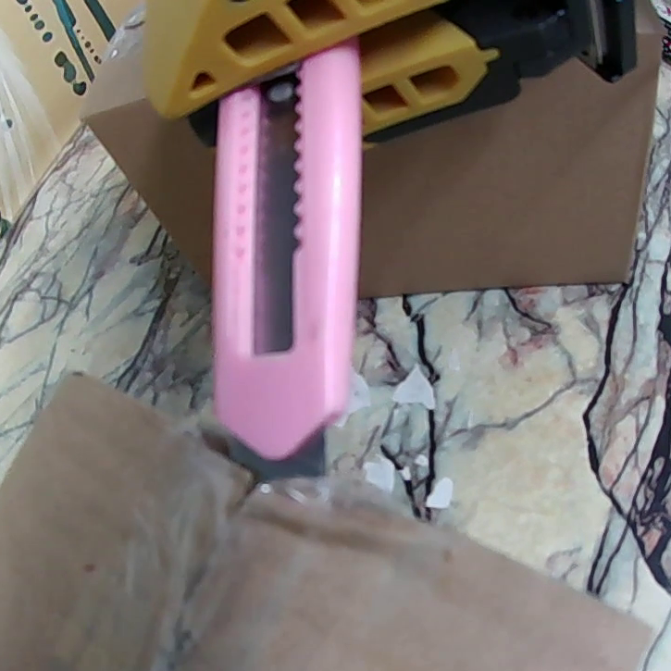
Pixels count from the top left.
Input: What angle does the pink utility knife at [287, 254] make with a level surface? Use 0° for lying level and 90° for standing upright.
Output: 22 degrees.
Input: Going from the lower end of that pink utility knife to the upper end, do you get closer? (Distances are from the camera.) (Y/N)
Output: N
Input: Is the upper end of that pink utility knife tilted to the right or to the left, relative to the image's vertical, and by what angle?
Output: Right by 3 degrees.
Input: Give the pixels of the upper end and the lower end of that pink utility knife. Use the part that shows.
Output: [301, 37] and [281, 479]
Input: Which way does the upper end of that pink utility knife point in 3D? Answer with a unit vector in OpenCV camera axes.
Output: x=0.02, y=-0.98, z=0.21
